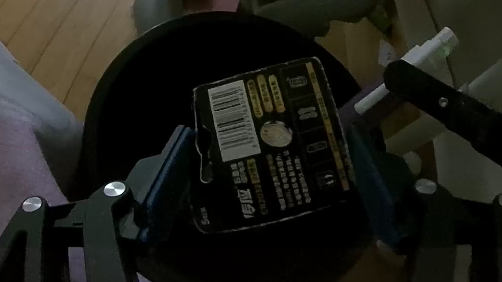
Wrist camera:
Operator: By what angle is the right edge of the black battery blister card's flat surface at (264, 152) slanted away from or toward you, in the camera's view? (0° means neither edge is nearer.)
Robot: 3° toward me.
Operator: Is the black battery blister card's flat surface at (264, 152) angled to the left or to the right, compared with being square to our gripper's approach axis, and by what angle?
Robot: 3° to the left.
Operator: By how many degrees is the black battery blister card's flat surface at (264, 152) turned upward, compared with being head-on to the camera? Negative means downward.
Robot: 3
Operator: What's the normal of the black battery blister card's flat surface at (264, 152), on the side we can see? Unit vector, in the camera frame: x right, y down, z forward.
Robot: x=-0.09, y=-0.10, z=-0.99
